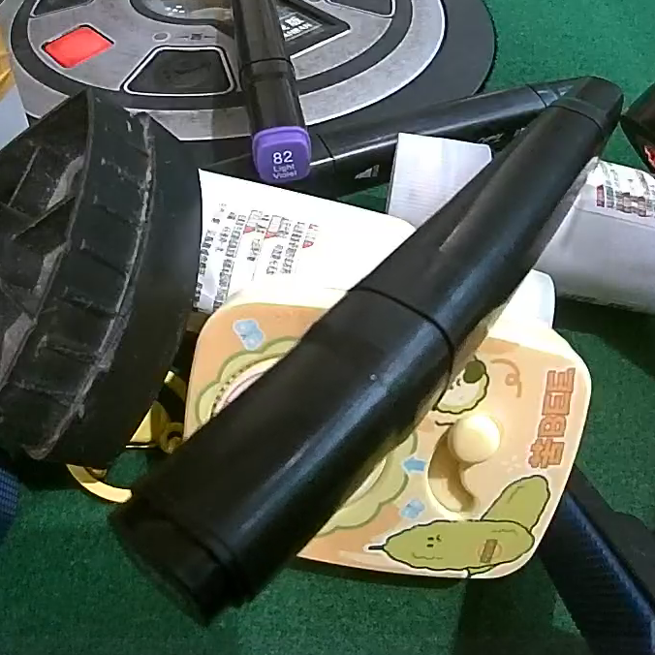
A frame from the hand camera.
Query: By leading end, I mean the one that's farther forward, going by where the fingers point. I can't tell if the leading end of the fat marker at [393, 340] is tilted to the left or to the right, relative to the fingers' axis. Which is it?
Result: right
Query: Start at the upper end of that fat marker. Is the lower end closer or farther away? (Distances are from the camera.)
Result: closer
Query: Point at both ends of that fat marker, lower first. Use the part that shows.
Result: [154, 581] and [608, 79]
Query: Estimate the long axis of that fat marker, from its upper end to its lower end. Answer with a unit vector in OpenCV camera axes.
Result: (-0.62, 0.61, -0.49)
